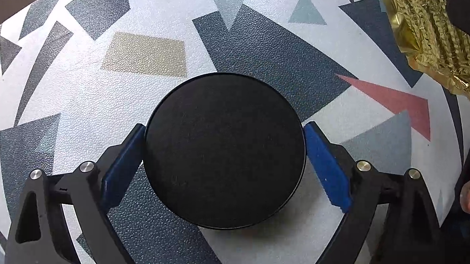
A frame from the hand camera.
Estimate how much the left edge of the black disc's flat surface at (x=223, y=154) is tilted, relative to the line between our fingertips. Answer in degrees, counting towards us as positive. -1
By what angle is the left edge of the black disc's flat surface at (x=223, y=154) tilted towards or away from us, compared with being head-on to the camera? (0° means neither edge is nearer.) 0 deg
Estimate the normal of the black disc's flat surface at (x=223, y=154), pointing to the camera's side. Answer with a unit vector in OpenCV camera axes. [0.05, -0.16, -0.99]
